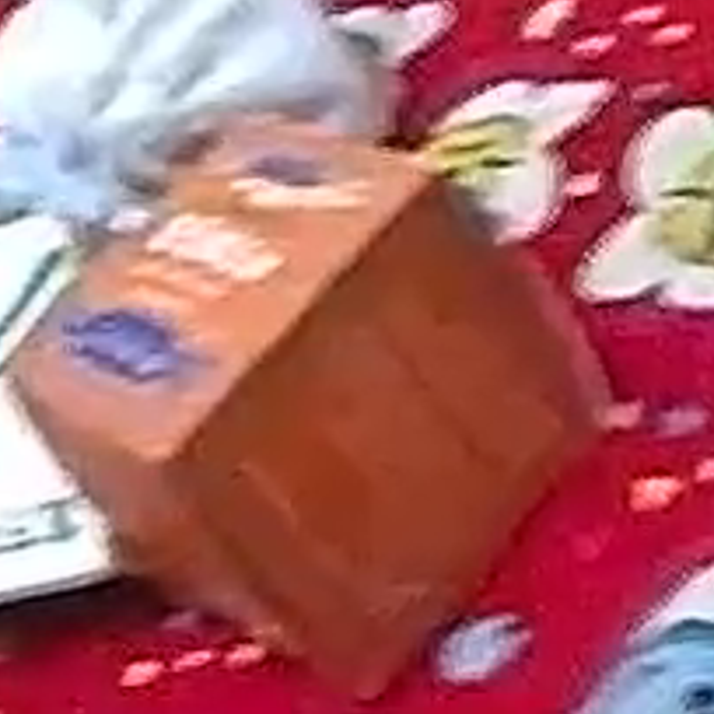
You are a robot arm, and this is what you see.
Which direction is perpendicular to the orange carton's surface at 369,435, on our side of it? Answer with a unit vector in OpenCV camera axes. (0.53, 0.21, -0.82)
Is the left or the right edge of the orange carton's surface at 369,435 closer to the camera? The left edge
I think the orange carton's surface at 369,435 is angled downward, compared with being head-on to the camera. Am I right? Yes
